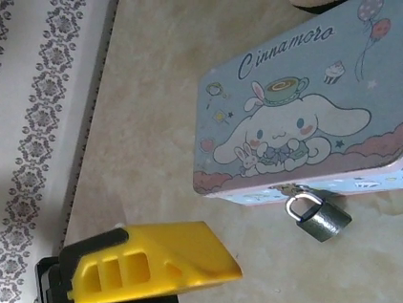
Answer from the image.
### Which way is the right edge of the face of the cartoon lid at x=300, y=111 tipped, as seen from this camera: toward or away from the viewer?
toward

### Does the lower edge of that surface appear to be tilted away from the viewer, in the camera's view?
no

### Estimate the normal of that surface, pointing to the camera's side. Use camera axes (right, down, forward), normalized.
(-0.66, -0.24, -0.71)

